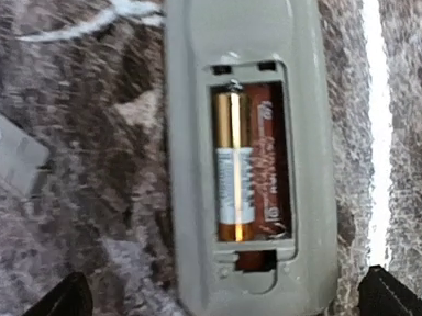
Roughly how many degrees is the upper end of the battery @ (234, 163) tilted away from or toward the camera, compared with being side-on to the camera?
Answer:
Toward the camera by 4°.
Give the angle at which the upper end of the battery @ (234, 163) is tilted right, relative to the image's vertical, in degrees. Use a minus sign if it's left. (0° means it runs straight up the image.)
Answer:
-3
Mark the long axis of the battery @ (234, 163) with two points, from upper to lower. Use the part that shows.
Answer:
(230, 86) and (238, 241)
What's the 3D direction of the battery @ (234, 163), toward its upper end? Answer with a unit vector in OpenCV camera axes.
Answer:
x=-0.05, y=-1.00, z=-0.05
